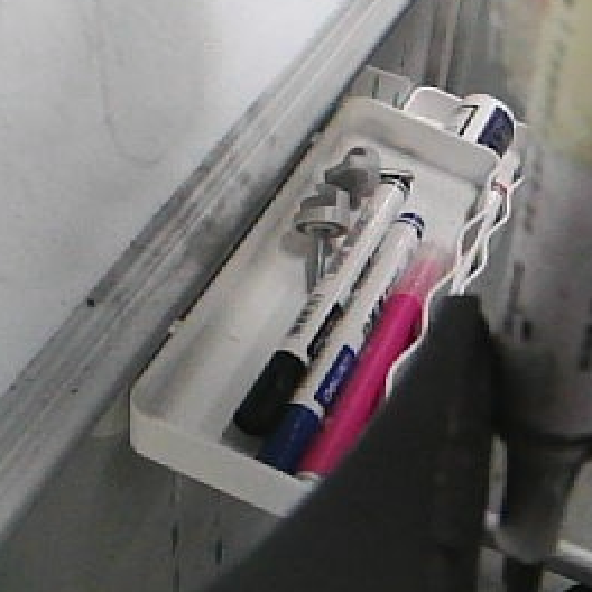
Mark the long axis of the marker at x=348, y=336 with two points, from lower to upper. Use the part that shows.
x=276, y=468 and x=415, y=213
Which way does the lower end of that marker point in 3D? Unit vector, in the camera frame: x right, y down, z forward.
(-0.40, 0.67, -0.62)
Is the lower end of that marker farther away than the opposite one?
No.
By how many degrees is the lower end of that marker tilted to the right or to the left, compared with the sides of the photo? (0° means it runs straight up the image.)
To the left by 29 deg.
